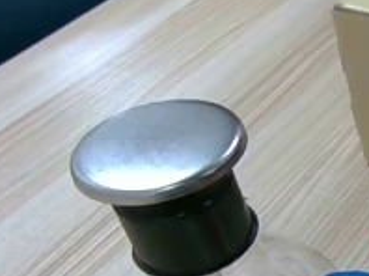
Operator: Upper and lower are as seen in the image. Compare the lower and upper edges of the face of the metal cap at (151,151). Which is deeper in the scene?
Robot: upper
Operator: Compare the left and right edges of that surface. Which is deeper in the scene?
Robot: left
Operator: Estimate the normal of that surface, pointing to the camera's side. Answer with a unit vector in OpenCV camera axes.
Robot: [-0.27, -0.79, -0.55]
